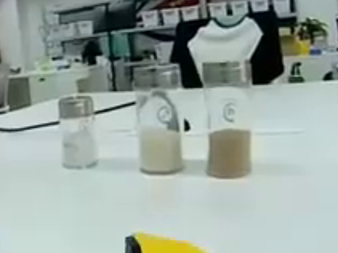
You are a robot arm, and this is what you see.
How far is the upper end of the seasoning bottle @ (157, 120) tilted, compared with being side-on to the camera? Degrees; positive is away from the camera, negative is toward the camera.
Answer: -12
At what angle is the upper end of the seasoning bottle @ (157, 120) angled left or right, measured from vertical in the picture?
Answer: Left by 5°
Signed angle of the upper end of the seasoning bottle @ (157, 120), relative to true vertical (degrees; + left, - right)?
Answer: 2
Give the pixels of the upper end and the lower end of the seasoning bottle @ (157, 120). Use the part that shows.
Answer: (151, 67) and (161, 173)
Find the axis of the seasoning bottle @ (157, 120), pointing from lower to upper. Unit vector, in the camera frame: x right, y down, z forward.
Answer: (-0.09, -0.97, -0.22)
